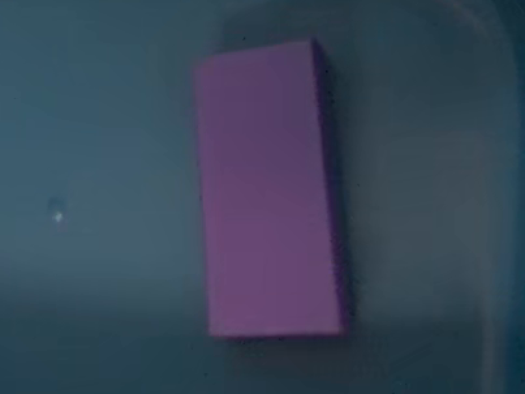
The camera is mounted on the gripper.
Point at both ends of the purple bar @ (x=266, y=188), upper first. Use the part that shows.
(x=253, y=45) and (x=279, y=336)
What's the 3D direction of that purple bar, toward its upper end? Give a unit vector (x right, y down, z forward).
(-0.08, -0.99, 0.14)
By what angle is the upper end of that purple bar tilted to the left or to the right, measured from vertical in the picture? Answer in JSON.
{"direction": "left", "degrees": 5}
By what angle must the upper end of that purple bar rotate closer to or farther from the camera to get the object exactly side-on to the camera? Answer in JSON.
{"turn": "closer", "degrees": 9}
